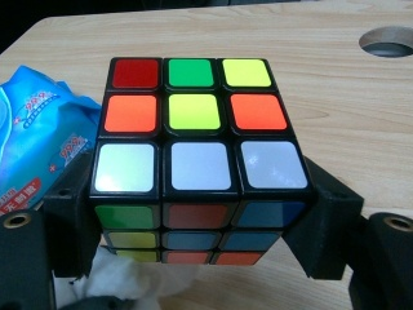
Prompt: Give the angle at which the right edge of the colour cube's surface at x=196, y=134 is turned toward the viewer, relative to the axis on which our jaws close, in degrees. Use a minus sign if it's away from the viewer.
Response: 1

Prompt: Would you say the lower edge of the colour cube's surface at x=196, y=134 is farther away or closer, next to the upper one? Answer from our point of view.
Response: closer

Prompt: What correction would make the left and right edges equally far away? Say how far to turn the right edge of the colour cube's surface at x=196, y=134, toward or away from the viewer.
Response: turn it 8° toward the viewer

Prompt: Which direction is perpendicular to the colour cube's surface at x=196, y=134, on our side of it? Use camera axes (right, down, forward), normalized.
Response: (0.14, -0.51, -0.85)

